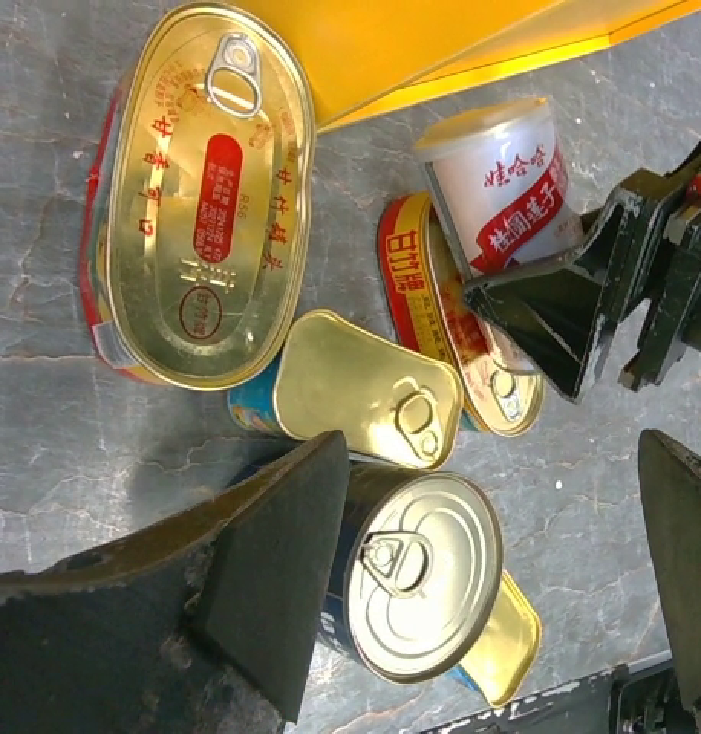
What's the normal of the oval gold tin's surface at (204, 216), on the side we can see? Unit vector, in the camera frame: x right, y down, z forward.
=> (0.55, -0.02, -0.84)
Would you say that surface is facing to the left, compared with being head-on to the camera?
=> no
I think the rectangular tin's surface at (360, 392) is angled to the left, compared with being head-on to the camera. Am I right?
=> no
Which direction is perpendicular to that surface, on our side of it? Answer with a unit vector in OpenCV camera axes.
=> (0.58, -0.02, -0.82)
